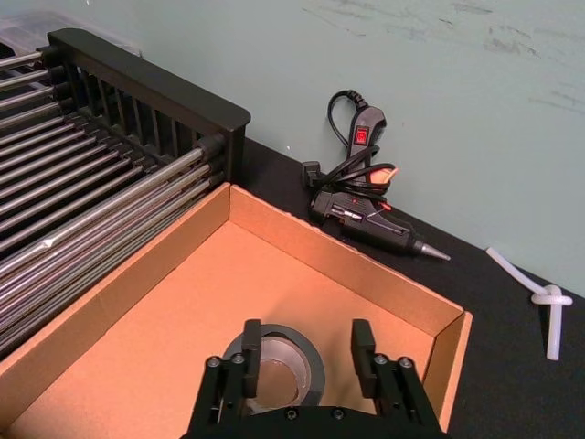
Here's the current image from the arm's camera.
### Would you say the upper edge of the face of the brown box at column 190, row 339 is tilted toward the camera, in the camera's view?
no

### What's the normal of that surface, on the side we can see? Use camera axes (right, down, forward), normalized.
[0.15, -0.70, -0.70]

